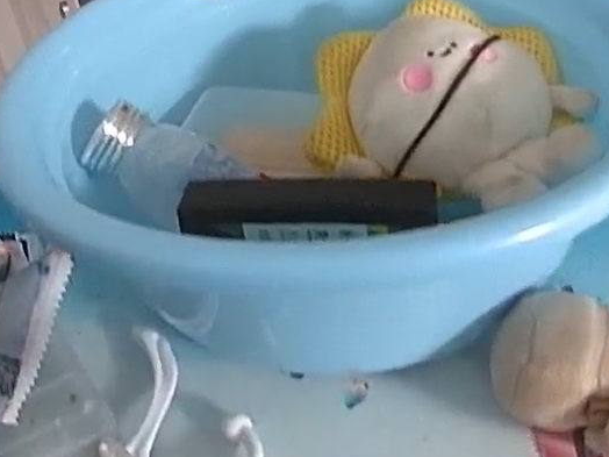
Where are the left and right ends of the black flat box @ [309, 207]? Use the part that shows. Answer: [177, 211] and [442, 206]
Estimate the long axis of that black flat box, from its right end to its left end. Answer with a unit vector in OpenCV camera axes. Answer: (-0.98, 0.01, 0.20)
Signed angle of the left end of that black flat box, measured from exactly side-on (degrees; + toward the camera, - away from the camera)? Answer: -11
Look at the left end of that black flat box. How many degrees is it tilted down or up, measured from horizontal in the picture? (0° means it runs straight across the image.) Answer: 1° down.
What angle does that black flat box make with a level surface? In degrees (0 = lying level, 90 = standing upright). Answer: 2°.
